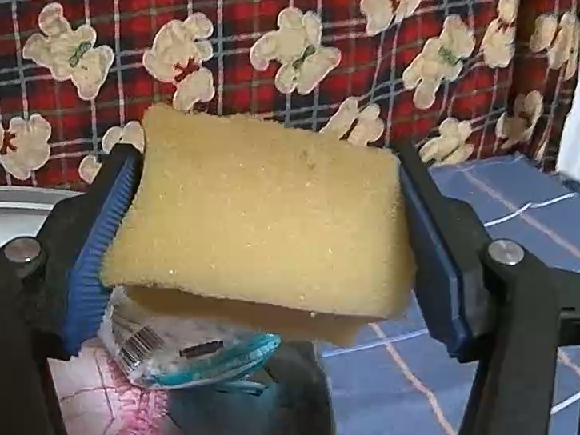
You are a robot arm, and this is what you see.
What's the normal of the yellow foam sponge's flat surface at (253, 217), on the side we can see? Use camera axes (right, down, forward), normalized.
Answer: (0.22, -0.48, -0.85)
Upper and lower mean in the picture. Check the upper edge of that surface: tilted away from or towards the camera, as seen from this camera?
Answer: Away from the camera
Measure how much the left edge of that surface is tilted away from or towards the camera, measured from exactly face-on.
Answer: 11 degrees towards the camera
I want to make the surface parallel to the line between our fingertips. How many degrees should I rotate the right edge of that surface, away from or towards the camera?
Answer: Turn it 10 degrees towards the camera
